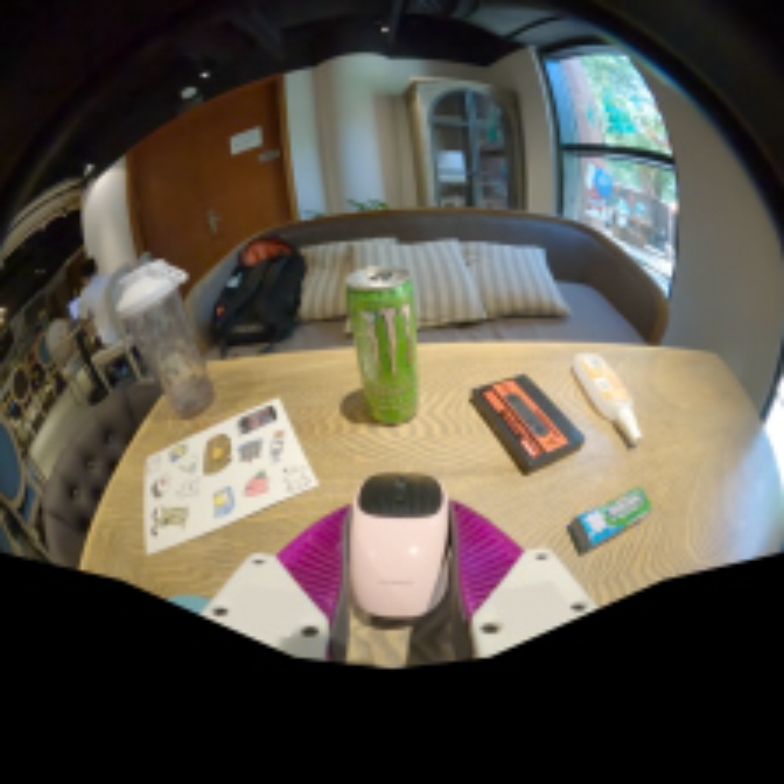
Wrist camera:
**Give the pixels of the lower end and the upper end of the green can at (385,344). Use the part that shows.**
(395,422) and (376,266)

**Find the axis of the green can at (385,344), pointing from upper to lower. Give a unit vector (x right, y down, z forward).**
x=0.09, y=0.79, z=0.61

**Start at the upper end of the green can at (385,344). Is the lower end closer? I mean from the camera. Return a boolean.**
false

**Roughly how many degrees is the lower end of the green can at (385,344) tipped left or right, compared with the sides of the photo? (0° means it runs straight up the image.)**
right by 7°

